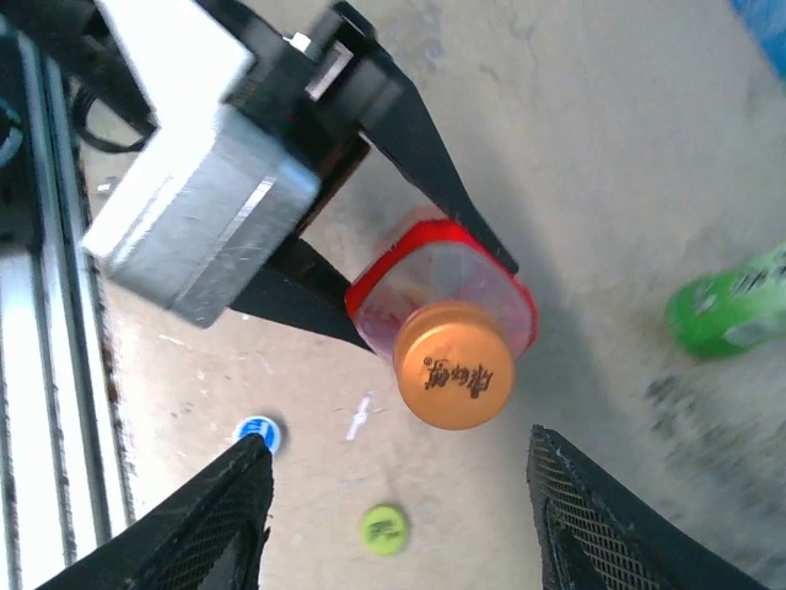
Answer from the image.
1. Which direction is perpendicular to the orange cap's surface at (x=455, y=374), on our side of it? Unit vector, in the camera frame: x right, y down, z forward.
(-0.01, 0.18, -0.98)
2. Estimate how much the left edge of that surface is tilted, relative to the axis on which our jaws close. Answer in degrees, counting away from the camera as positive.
-1
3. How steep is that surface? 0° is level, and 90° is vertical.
31 deg.
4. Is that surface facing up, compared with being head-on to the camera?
Nope.
